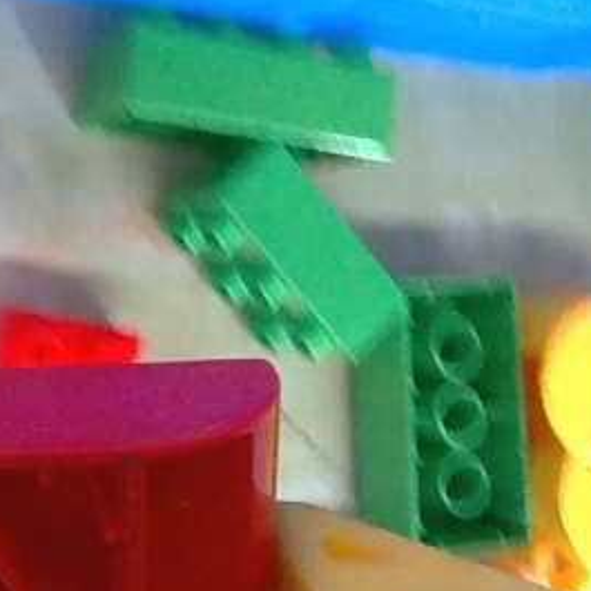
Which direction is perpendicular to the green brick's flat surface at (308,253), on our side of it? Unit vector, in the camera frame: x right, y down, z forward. (0.53, 0.02, -0.85)
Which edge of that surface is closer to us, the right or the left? the left edge
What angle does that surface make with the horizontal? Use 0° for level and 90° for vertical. 1°
